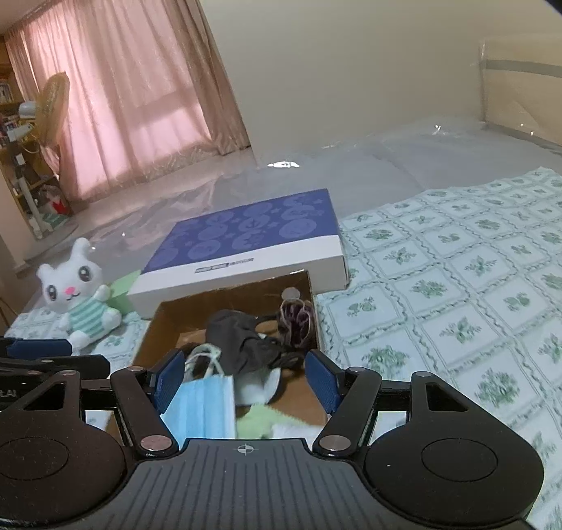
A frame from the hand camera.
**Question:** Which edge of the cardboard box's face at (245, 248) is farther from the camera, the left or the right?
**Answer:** Left.

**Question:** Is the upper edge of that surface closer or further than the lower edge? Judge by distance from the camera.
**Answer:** Further.

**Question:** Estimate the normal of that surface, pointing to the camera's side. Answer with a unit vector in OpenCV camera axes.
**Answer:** x=-0.25, y=-0.81, z=-0.53

